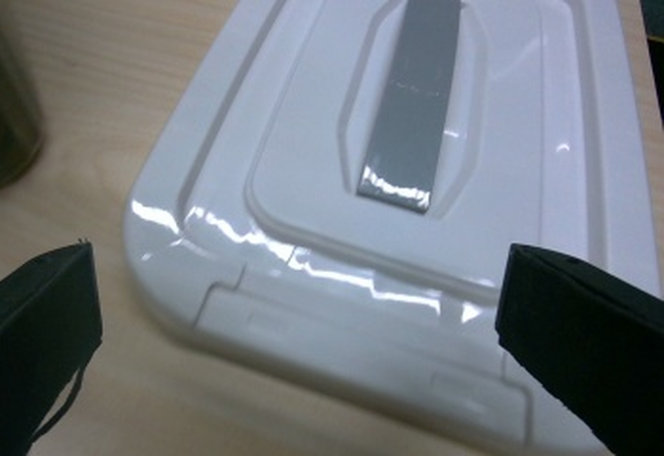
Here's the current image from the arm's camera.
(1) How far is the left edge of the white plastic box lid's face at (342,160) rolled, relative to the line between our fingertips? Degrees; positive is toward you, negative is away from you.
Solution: 2
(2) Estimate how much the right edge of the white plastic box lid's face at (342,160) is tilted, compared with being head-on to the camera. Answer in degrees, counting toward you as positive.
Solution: -15
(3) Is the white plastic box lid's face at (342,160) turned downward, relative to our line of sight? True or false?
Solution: False
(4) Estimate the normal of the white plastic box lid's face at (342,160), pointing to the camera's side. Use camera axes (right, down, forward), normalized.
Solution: x=0.19, y=-0.48, z=-0.86
